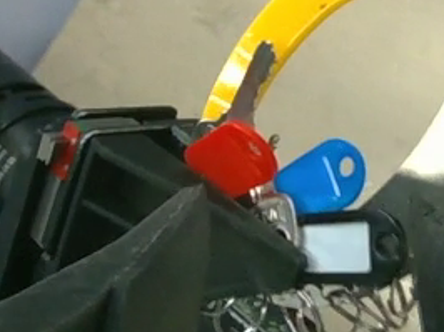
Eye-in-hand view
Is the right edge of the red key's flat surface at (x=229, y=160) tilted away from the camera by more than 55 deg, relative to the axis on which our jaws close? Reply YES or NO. NO
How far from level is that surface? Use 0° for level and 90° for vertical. 47 deg
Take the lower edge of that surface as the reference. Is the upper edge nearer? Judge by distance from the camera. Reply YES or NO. YES
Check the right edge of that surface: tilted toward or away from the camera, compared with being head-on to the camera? Toward
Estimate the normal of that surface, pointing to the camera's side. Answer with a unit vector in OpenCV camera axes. [-0.67, 0.45, -0.59]
